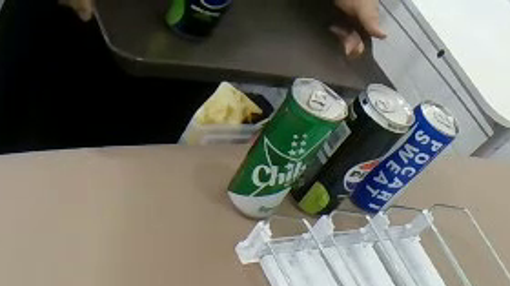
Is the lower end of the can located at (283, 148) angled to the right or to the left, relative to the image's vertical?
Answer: Left
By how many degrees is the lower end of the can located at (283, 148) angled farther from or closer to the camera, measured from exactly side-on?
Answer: Farther by 34°
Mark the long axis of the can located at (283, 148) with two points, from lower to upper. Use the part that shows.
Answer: (241, 212) and (327, 86)
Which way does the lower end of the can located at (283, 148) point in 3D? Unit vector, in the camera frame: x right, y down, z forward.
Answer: [-0.43, 0.70, 0.57]
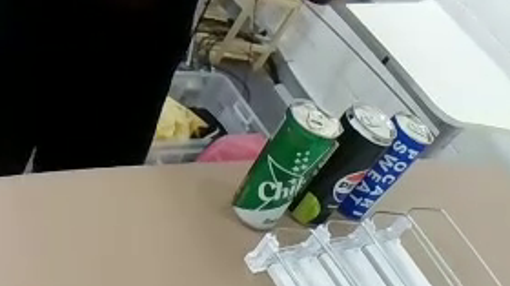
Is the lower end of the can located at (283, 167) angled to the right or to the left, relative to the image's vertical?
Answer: Left
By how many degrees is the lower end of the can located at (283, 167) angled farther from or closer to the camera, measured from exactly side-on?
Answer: Farther by 32°
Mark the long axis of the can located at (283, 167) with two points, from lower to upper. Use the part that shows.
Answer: (244, 223) and (324, 111)
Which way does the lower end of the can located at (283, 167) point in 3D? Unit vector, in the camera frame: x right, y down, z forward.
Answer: [-0.46, 0.72, 0.52]
